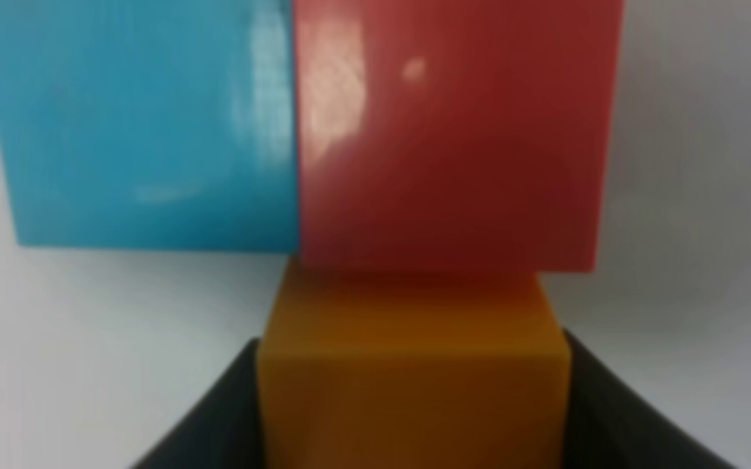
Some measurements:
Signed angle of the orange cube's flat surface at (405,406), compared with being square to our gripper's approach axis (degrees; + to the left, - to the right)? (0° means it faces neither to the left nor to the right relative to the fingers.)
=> 1
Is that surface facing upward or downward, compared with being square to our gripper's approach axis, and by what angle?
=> 6 degrees up.
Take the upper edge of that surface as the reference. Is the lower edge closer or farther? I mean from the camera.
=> Farther.
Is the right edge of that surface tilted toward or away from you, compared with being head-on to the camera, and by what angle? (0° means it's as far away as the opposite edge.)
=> 3 degrees away.
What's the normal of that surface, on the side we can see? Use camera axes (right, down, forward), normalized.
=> (0.01, 0.34, -0.94)
